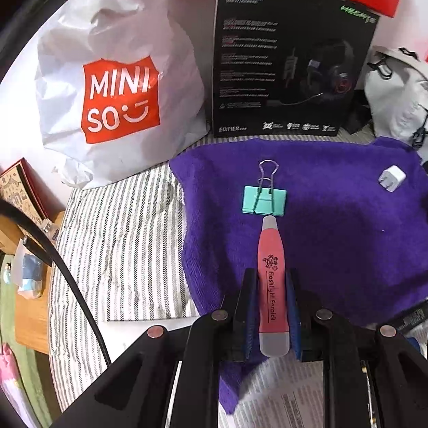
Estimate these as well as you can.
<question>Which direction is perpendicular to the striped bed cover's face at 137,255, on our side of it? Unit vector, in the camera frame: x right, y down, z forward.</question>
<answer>(-0.10, -0.58, -0.81)</answer>
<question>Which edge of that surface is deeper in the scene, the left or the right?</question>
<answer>the left edge</answer>
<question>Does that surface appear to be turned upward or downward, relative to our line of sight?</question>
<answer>upward</answer>
